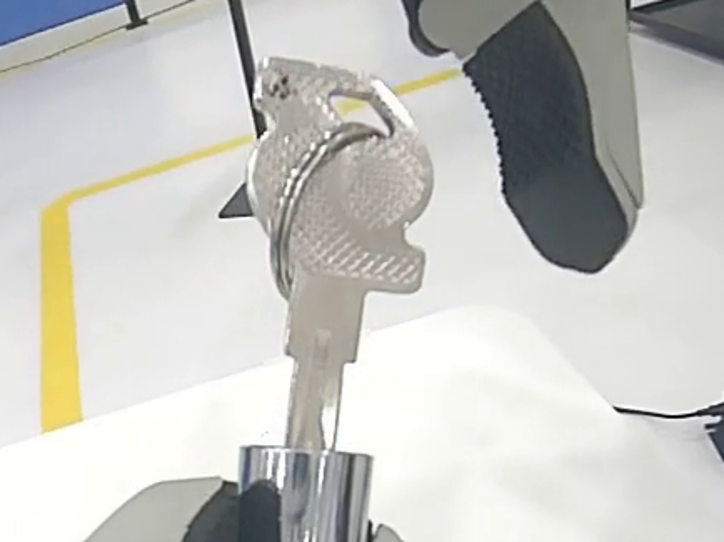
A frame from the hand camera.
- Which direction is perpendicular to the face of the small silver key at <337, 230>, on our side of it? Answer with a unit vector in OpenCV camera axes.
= (0.15, -0.11, -0.98)
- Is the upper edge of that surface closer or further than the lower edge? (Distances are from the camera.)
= Further.
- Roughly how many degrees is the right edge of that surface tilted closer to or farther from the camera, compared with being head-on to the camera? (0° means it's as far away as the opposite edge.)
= Farther from the camera by 7°.
